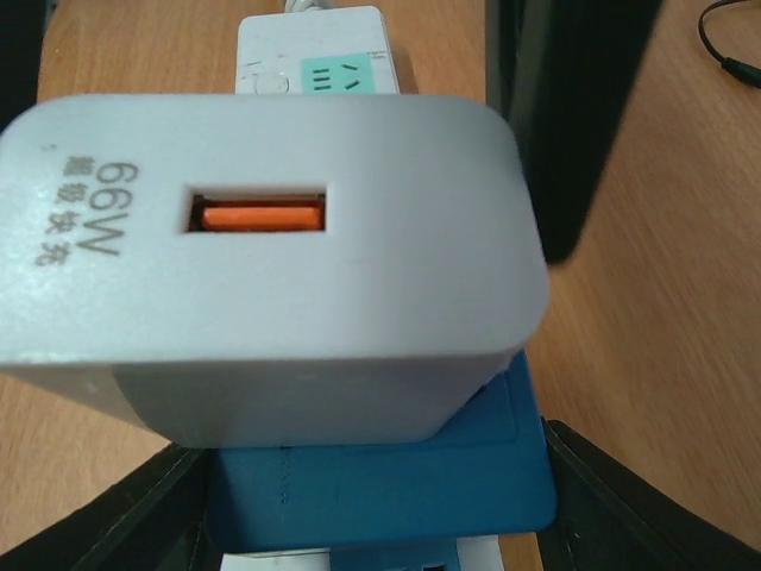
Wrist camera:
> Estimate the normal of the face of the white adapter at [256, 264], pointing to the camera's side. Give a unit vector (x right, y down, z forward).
(0.07, -0.35, -0.93)
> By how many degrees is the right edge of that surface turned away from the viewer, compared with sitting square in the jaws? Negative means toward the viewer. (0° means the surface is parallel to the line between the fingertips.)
4
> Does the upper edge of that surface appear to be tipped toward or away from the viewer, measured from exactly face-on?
Away
